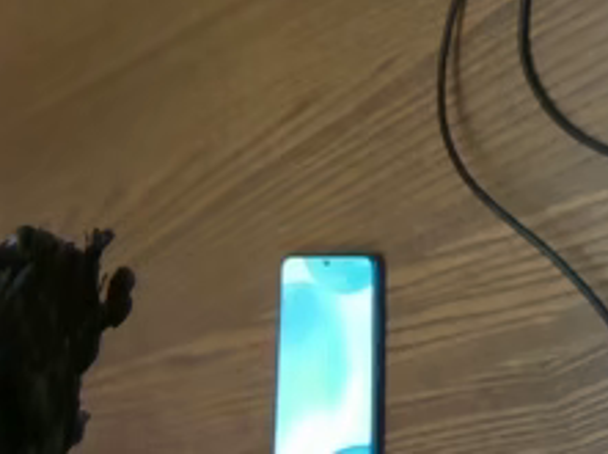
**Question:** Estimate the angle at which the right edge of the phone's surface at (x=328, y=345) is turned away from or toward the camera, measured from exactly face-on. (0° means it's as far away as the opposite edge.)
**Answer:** 41 deg toward the camera

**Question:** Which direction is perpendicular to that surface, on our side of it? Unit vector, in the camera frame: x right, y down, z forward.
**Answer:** (-0.67, 0.01, -0.74)

